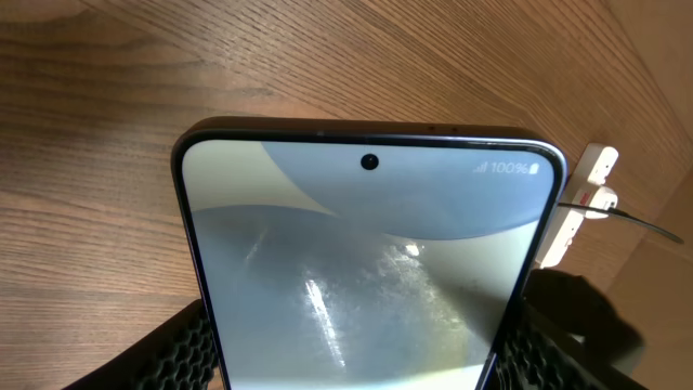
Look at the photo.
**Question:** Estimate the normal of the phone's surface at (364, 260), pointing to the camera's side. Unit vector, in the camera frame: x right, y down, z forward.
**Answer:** (0.00, 0.49, -0.87)

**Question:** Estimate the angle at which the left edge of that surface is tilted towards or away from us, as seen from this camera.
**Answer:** 3 degrees towards.

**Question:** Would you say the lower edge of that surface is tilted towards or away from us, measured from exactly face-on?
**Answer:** Away.

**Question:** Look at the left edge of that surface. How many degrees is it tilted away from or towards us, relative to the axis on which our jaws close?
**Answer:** 0 degrees.

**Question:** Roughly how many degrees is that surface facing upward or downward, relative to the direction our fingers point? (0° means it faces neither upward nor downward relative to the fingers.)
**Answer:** 3 degrees down.

